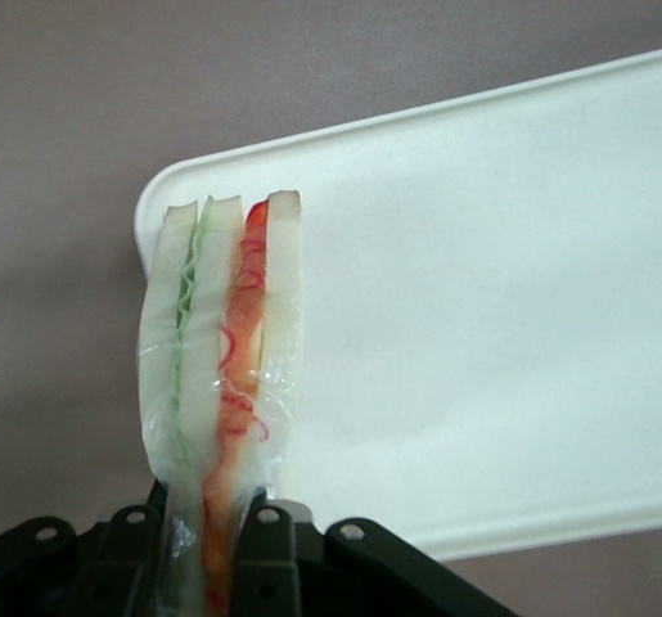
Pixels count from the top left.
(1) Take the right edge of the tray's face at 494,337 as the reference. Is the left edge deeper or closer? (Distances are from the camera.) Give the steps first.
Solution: Normal (right, down, forward): (0.13, 0.27, -0.96)
Result: closer
